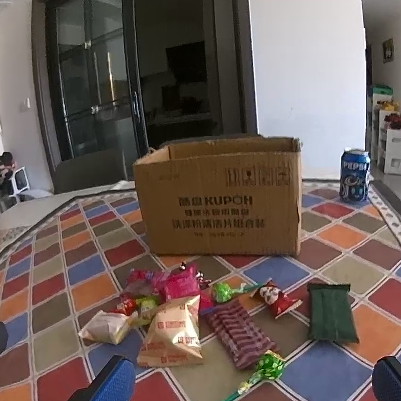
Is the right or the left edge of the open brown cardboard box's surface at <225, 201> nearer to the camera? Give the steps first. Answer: Normal (right, down, forward): x=-0.28, y=0.38, z=-0.88
Result: Right.
